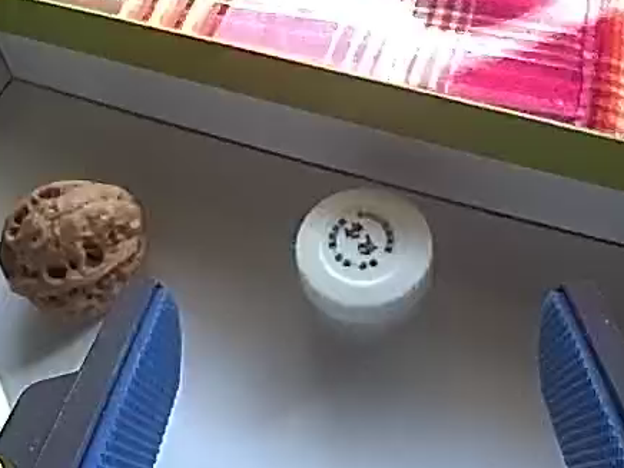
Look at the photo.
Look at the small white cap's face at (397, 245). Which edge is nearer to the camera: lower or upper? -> the lower edge
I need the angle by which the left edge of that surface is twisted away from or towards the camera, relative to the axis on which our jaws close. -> away from the camera by 4 deg
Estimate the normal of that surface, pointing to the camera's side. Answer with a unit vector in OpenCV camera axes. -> (-0.10, -0.48, -0.87)
